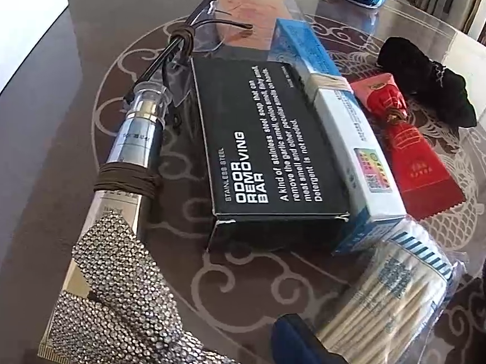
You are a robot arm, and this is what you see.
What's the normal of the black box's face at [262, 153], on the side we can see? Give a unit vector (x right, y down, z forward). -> [0.22, -0.58, -0.79]
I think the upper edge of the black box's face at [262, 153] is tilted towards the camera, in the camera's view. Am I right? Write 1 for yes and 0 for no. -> 0
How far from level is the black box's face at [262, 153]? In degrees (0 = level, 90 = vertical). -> 1 degree
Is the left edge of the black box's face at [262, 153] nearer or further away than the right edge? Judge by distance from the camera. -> Nearer
